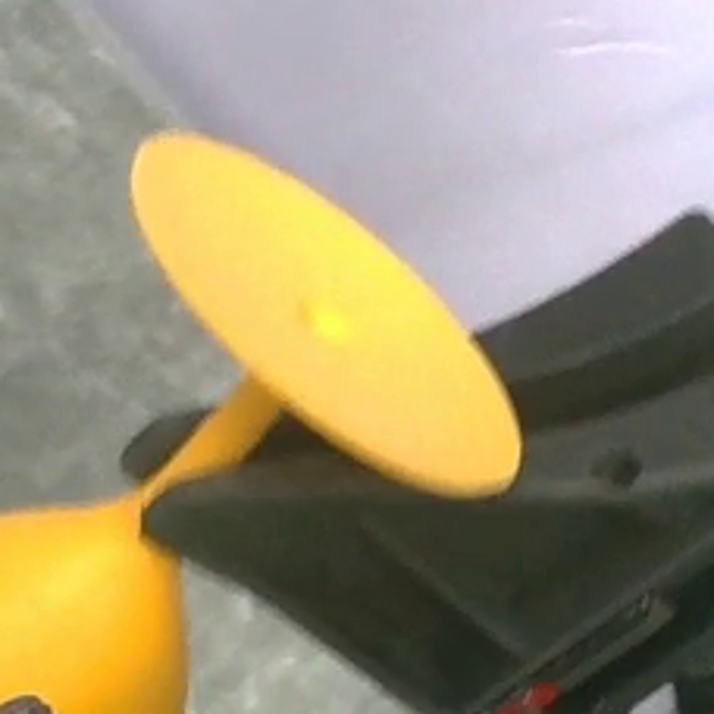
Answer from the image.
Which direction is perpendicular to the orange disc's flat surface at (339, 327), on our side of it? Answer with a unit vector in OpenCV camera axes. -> x=0.64, y=-0.68, z=-0.37
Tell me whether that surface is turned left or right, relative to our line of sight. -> right
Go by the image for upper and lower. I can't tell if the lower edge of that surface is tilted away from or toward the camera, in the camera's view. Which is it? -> toward
